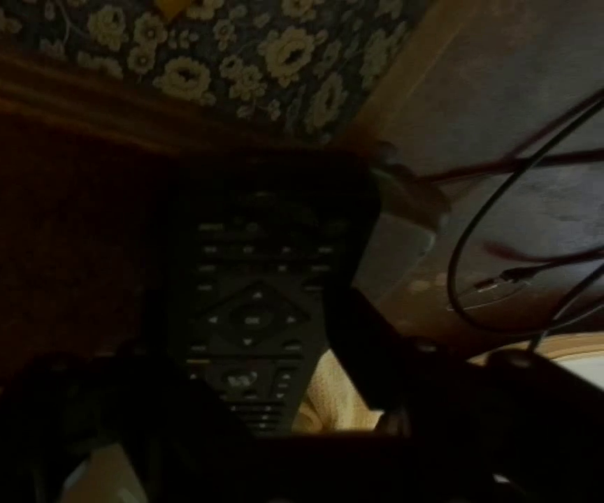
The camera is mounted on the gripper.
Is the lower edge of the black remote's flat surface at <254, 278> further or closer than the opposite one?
Further
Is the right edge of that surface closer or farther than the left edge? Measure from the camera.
Farther
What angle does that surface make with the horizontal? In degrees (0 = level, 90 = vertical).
6°
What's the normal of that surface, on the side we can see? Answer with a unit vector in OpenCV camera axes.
(0.24, 0.65, -0.72)
